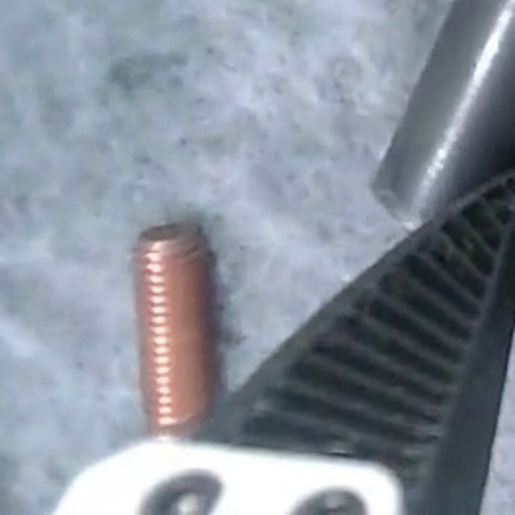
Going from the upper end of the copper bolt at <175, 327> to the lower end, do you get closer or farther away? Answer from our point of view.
farther away
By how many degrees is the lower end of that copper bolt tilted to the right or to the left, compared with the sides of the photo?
4 degrees to the right
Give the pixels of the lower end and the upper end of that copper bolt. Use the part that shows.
<182, 434> and <168, 224>
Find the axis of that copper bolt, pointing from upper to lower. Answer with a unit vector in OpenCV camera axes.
[0.09, 0.95, 0.29]
